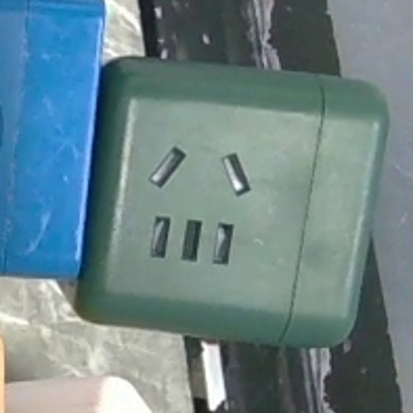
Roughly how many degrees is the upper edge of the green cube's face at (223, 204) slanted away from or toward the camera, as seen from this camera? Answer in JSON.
{"direction": "toward", "degrees": 3}

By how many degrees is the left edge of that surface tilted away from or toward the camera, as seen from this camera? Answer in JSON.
{"direction": "toward", "degrees": 17}

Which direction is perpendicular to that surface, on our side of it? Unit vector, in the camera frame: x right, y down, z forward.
(0.27, 0.05, -0.96)

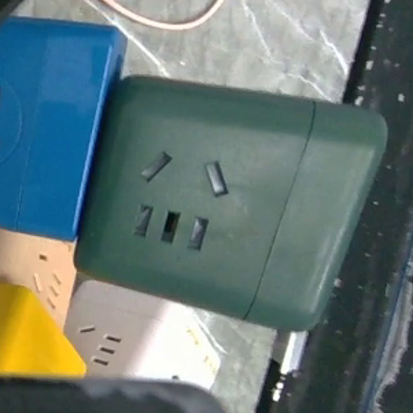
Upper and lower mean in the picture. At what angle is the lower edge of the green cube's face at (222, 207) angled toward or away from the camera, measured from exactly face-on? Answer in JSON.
{"direction": "away", "degrees": 8}

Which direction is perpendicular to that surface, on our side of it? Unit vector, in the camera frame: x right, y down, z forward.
(-0.03, 0.13, -0.99)

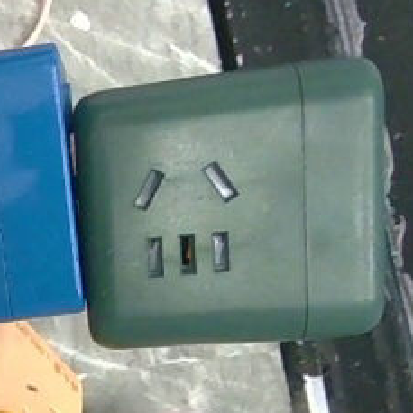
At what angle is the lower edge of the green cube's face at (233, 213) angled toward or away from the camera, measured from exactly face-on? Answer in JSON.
{"direction": "toward", "degrees": 1}

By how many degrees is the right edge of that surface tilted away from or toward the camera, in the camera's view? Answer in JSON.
{"direction": "away", "degrees": 8}

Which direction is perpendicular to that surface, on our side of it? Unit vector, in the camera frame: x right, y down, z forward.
(0.10, -0.03, -0.99)

